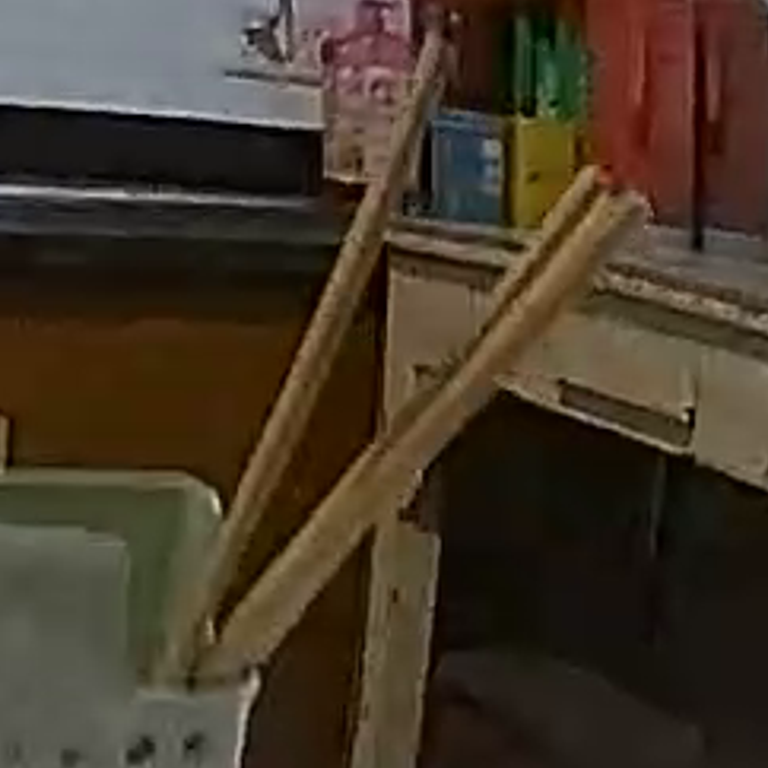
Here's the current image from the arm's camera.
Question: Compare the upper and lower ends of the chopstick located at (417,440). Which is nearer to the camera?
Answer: Upper.

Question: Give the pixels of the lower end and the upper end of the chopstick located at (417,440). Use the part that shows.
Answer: (199,685) and (623,189)

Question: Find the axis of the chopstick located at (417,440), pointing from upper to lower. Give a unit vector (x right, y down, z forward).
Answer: (-0.64, 0.72, 0.26)

